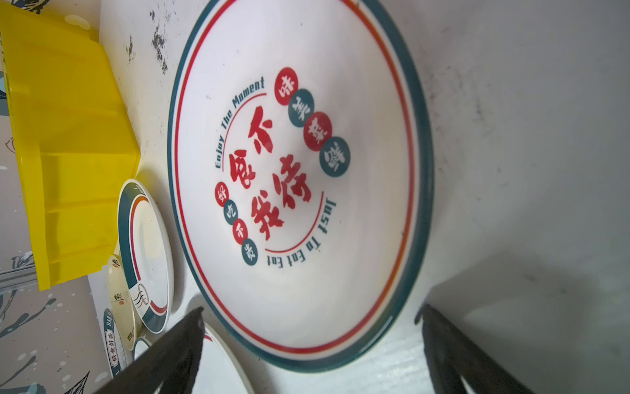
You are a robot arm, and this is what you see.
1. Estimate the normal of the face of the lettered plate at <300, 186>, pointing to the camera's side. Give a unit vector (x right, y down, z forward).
x=-0.57, y=0.11, z=-0.81
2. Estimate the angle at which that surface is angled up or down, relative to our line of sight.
Down by 6°.
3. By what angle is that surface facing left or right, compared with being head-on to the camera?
Left by 39°.
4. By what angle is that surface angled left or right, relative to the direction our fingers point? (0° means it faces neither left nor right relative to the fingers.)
Left by 37°.
